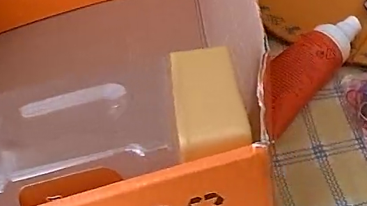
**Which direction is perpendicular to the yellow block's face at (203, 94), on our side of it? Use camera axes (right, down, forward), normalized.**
(-0.11, -0.72, -0.69)

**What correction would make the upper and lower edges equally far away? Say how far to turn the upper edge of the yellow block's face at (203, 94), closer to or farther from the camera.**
Turn it closer to the camera by 47 degrees

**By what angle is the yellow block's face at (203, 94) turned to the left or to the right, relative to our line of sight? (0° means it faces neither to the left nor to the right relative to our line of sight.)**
To the left by 6 degrees

